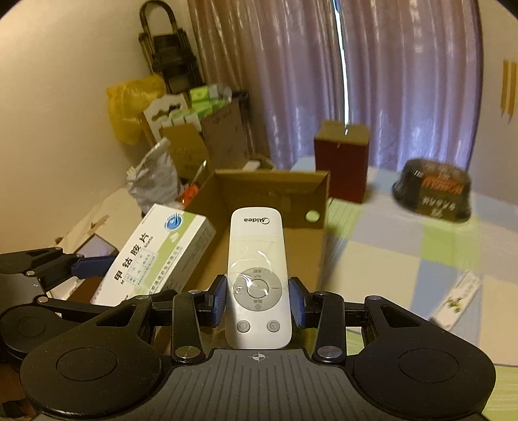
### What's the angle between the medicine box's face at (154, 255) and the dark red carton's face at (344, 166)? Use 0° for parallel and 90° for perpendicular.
79 deg

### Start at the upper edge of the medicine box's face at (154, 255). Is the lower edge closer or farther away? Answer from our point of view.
Closer

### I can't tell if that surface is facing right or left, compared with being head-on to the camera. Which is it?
Left

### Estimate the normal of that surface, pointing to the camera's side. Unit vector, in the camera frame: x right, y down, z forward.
[-0.21, -0.62, -0.76]

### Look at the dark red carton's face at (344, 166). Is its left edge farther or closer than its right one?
Farther

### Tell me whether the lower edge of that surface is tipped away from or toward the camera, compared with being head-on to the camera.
Away from the camera

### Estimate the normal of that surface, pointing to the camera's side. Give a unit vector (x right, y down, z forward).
[-0.39, 0.64, -0.66]

